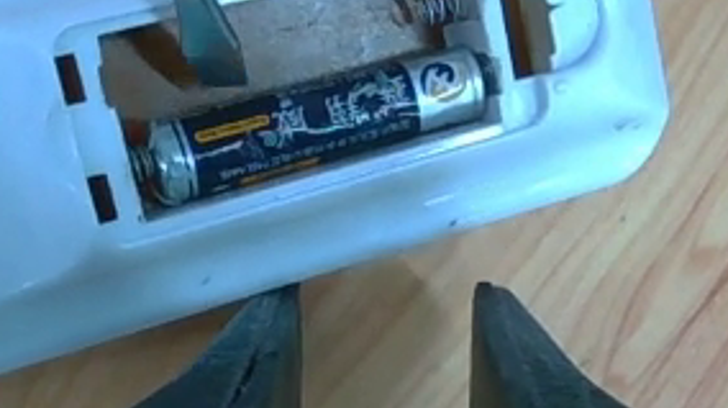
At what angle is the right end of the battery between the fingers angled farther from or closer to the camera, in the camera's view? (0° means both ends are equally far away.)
Farther by 13 degrees
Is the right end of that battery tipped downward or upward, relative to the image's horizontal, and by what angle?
Up by 17 degrees
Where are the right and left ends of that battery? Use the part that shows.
(488, 75) and (135, 179)
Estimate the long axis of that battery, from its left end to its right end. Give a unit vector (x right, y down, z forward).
(0.92, -0.30, 0.25)
